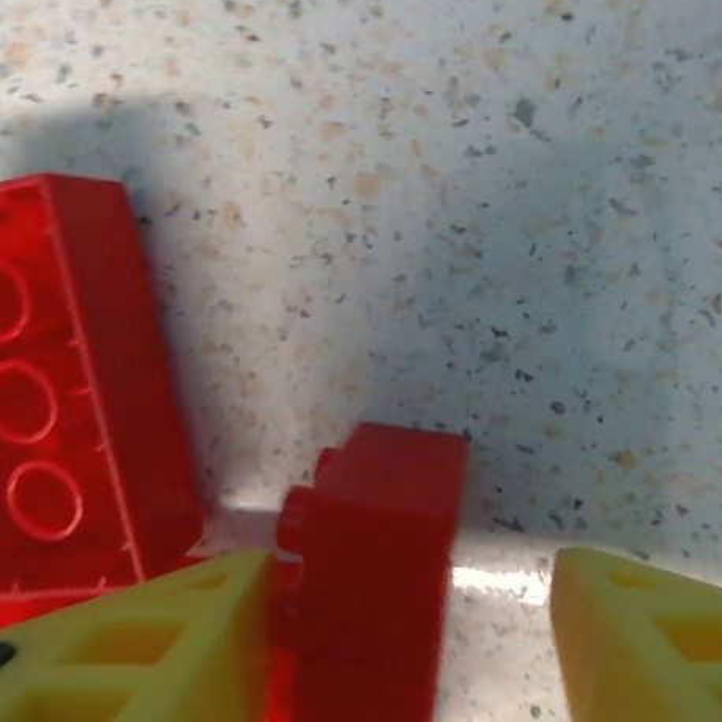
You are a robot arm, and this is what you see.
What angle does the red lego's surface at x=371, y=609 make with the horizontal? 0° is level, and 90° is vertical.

3 deg.

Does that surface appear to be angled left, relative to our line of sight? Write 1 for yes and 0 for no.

1

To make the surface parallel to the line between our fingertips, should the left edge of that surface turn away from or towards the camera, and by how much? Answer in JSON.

{"turn": "towards", "degrees": 5}

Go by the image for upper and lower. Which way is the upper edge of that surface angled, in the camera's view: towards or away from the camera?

Towards.

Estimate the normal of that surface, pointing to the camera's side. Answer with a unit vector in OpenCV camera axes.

[-0.17, 0.21, -0.96]

